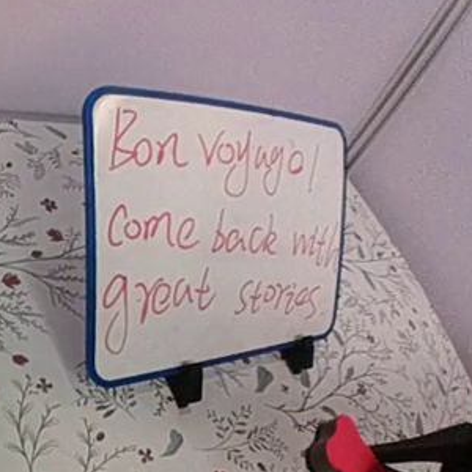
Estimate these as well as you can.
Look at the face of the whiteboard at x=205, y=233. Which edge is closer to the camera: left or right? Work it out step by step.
Normal (right, down, forward): [0.71, 0.11, -0.69]
Result: The left edge
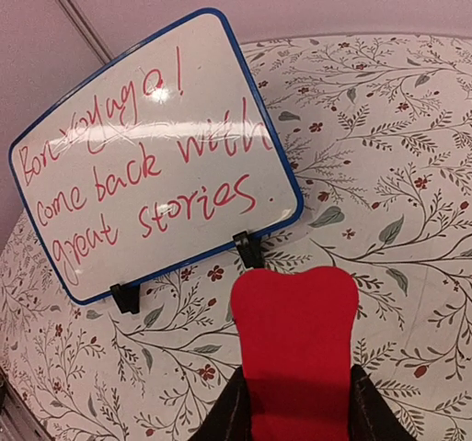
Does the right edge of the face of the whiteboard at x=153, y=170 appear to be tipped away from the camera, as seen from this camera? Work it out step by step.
Normal (right, down, forward): [-0.19, 0.25, -0.95]
Result: No
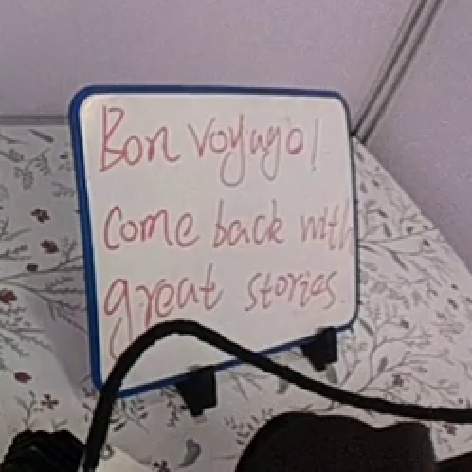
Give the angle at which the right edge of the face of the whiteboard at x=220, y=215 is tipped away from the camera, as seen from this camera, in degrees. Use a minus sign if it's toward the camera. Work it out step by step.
Normal (right, down, forward): [0.70, 0.03, -0.72]
Result: 43
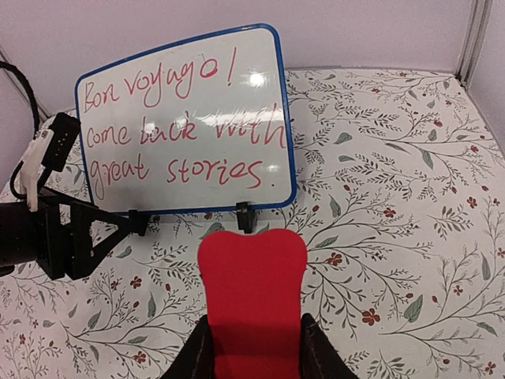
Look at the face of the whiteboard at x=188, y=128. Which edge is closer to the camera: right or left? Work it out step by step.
Normal (right, down, forward): [-0.18, 0.23, -0.96]
Result: The right edge
